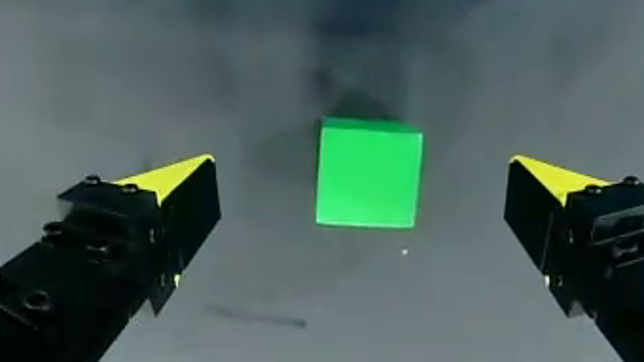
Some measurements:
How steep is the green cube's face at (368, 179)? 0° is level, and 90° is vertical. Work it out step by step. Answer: Normal (right, down, forward): [-0.03, 0.26, -0.96]
Up: [-0.07, 0.27, -0.96]
Result: 2 degrees
